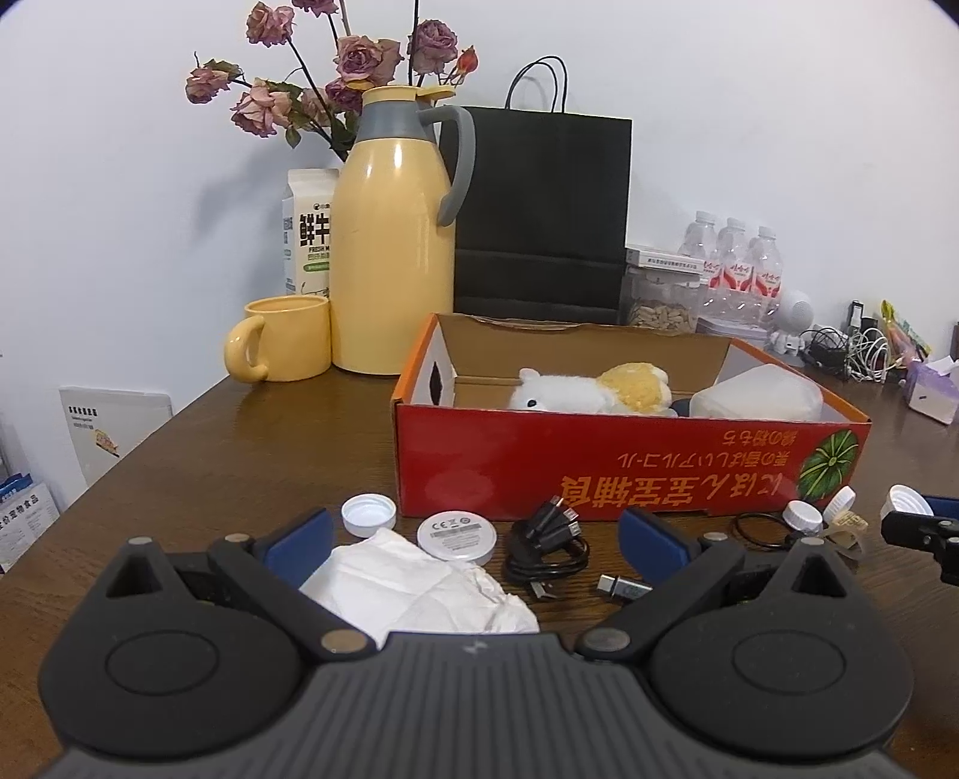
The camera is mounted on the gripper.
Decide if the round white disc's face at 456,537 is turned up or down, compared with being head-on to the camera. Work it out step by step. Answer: Normal (right, down, forward): (0.05, -0.92, -0.39)
Result: Up
